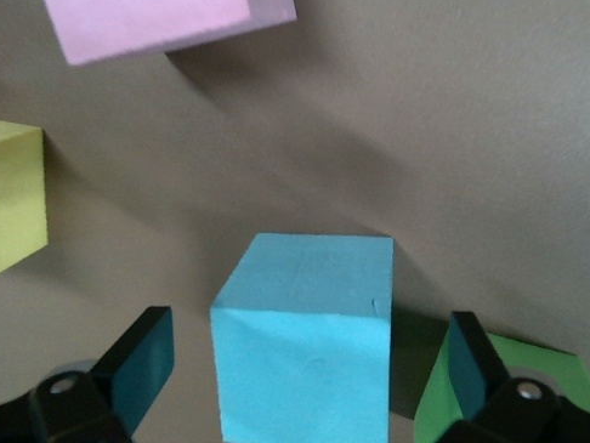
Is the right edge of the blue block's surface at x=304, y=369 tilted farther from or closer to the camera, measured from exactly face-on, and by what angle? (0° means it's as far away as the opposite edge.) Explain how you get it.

Normal (right, down, forward): x=-0.19, y=0.36, z=-0.91
Result: closer by 12°

